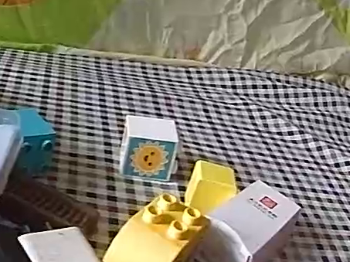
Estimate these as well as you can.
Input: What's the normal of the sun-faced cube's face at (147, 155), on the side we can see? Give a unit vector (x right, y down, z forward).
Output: x=0.13, y=0.43, z=-0.90
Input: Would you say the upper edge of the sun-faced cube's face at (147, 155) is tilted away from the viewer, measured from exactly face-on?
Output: nope
